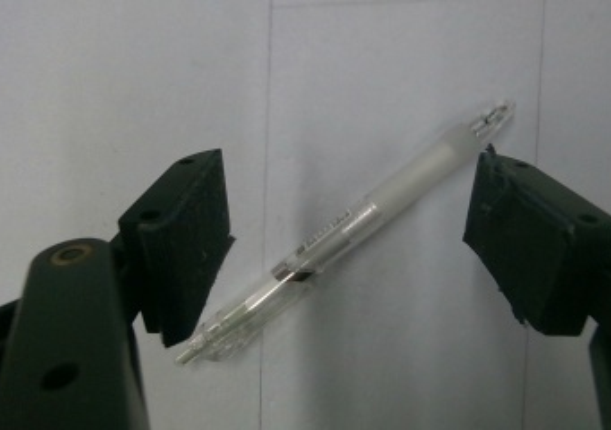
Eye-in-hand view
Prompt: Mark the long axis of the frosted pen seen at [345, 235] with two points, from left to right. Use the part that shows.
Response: [182, 366] and [510, 101]

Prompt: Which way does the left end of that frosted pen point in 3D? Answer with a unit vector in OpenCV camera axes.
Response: [-0.75, 0.63, 0.21]

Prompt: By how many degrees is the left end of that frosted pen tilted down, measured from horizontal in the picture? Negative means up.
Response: 39

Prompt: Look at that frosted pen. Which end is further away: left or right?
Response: Left.

